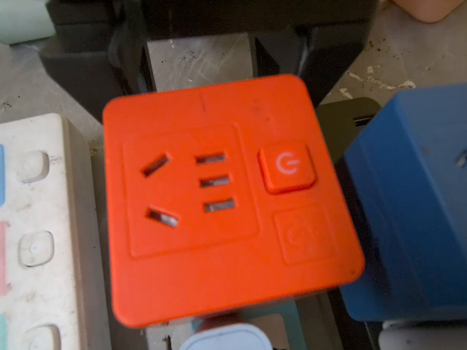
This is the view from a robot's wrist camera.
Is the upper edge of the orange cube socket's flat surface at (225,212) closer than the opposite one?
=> No
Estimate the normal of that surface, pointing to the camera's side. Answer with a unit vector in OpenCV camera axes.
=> [0.07, -0.48, -0.88]
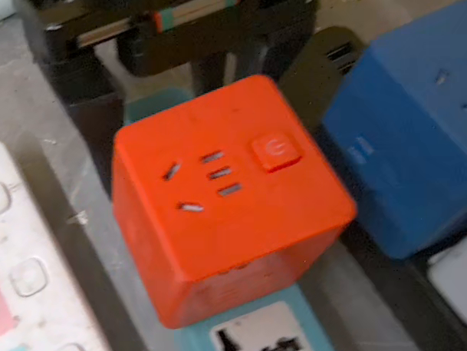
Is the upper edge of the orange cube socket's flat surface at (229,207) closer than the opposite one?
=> No
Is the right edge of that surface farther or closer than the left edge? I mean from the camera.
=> Farther
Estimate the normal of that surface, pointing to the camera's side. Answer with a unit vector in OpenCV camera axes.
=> [0.18, -0.46, -0.87]
